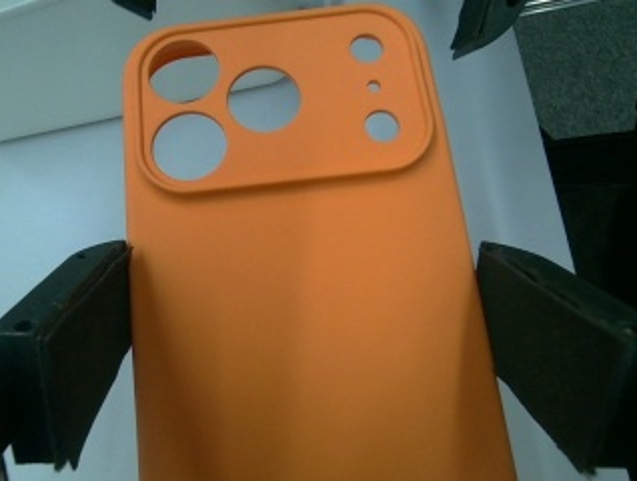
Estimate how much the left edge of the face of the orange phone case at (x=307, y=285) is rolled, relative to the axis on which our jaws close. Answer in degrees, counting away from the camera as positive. 2
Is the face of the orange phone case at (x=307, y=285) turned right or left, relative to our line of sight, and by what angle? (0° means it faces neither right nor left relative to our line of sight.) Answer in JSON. {"direction": "right", "degrees": 5}
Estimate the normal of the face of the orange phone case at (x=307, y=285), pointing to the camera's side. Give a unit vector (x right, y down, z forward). (0.11, -0.20, -0.97)
